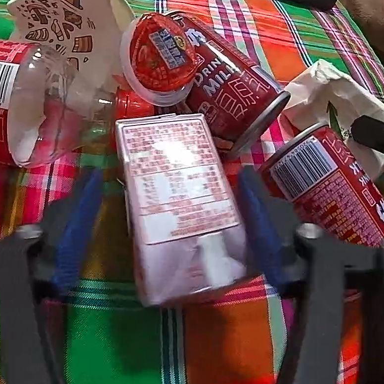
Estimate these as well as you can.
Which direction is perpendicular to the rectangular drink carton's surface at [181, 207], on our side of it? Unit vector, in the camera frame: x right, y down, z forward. [0.23, -0.42, -0.88]
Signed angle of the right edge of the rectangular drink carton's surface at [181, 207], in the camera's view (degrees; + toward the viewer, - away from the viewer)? -13
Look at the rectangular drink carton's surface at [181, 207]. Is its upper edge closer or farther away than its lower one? farther away
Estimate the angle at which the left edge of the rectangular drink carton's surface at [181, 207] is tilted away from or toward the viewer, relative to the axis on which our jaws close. 9 deg toward
